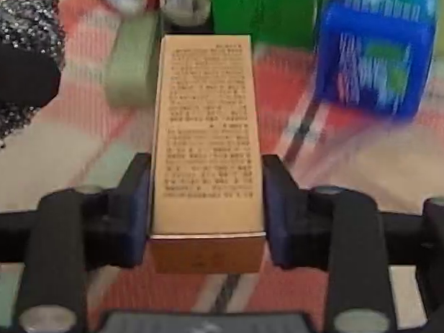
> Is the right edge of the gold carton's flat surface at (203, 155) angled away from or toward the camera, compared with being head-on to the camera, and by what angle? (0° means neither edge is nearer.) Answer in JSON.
{"direction": "toward", "degrees": 3}
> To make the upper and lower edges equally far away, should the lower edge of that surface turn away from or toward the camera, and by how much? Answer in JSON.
{"turn": "away", "degrees": 34}
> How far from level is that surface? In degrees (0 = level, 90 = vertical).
10 degrees
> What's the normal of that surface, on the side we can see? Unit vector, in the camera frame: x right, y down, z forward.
x=-0.02, y=-0.54, z=-0.84
